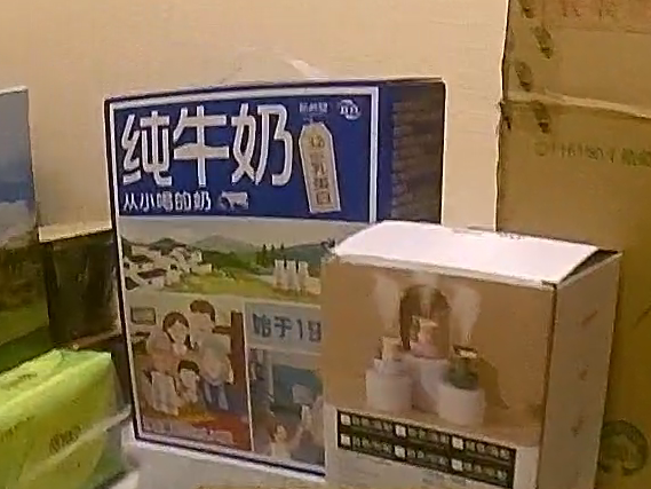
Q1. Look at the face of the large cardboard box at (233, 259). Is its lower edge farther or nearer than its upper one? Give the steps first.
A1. Normal (right, down, forward): (-0.48, 0.17, -0.86)
Result: farther

